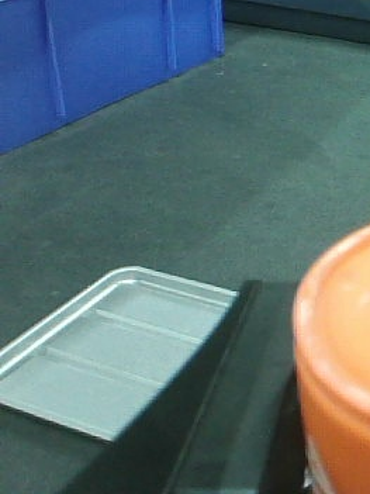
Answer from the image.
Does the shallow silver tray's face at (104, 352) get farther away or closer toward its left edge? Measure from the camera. farther away
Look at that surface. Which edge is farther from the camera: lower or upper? upper
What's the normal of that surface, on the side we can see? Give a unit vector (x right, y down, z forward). (-0.11, -0.84, -0.53)
